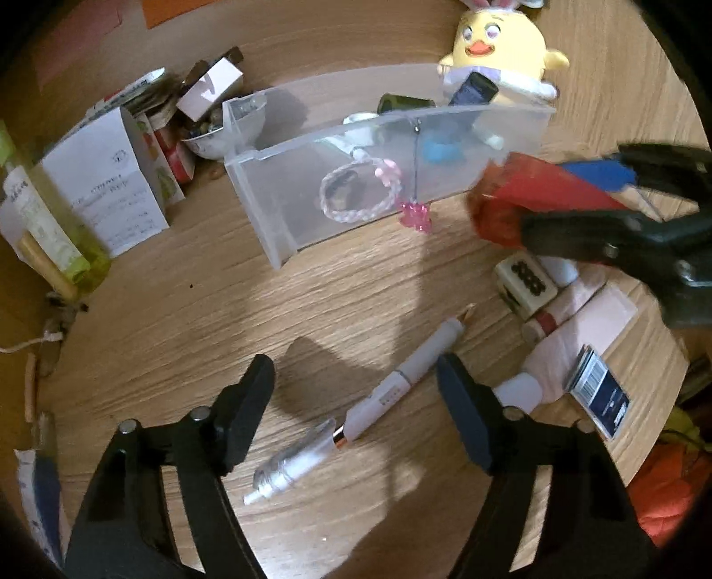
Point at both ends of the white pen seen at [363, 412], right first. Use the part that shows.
[474, 307] and [240, 498]

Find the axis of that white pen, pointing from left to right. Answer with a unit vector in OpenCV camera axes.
x=0.77, y=-0.55, z=0.34

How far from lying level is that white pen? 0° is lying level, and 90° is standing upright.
3°

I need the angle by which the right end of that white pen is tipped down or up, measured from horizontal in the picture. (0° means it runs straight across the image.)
up by 39°

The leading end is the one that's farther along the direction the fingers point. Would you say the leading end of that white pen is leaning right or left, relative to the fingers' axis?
right

